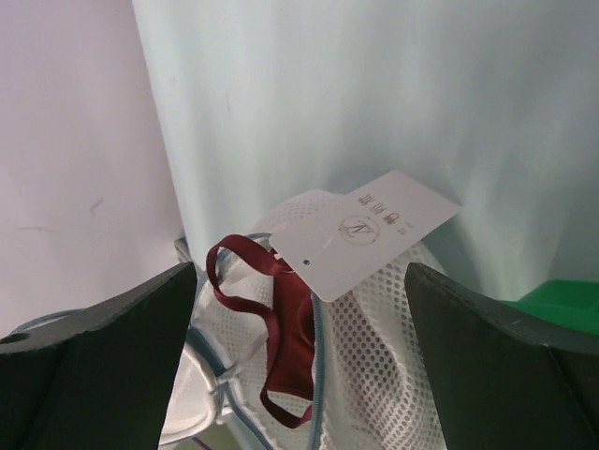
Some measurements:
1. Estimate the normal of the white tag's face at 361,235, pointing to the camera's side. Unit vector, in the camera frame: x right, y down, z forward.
x=0.02, y=-0.72, z=-0.69
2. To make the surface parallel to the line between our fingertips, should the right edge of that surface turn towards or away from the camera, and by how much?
turn it 2 degrees towards the camera
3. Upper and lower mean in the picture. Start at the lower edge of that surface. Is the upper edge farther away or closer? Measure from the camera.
farther away
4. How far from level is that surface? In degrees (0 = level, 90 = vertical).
84 degrees
